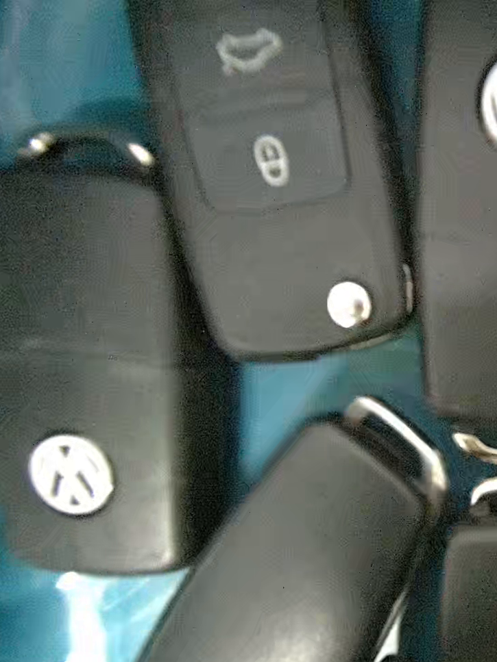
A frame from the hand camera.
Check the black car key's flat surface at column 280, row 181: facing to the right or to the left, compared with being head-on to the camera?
To the left.
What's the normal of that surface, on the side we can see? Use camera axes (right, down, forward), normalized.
[-0.50, 0.05, -0.86]
